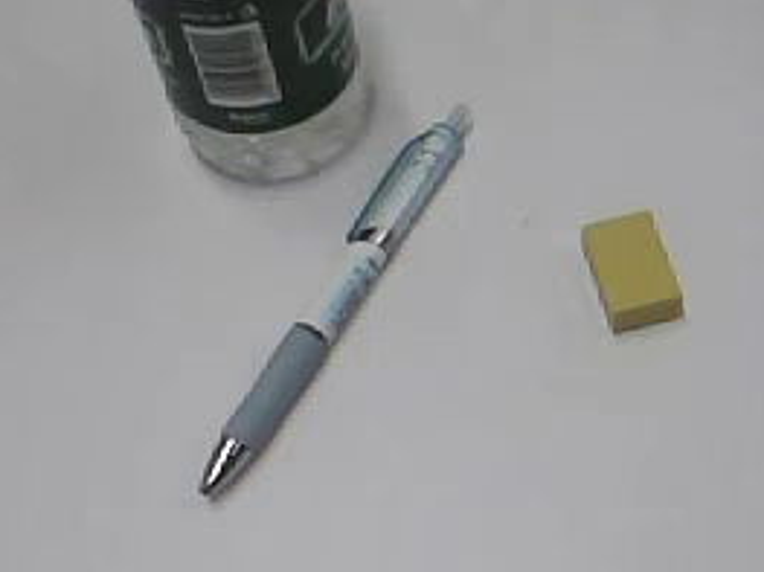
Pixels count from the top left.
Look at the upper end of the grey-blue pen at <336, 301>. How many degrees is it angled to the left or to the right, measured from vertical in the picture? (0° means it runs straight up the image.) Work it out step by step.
Ends: upper <461, 105>; lower <209, 497>
Result: To the right by 33°

